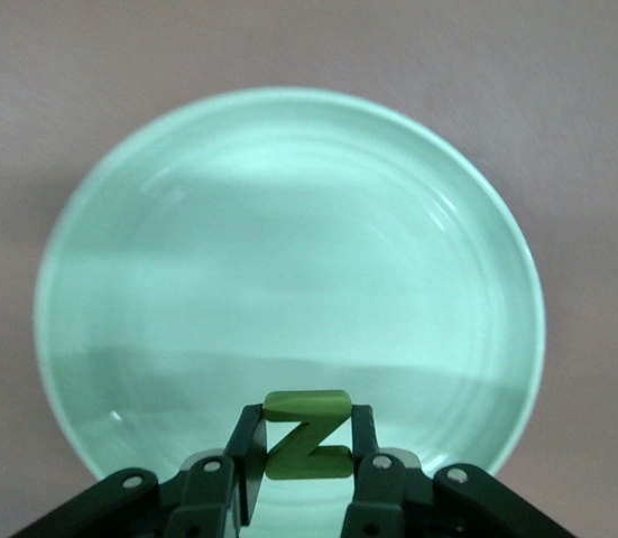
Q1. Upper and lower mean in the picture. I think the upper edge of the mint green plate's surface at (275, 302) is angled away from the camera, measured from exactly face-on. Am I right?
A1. No.

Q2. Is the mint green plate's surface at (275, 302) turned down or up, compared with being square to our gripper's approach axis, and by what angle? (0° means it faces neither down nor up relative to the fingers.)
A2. Down by 6 degrees.

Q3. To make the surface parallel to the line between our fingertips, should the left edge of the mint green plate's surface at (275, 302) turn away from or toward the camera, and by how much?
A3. Turn it toward the camera by 1 degree.

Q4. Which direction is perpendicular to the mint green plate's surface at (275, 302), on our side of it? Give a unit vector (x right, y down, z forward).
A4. x=-0.07, y=0.21, z=-0.98

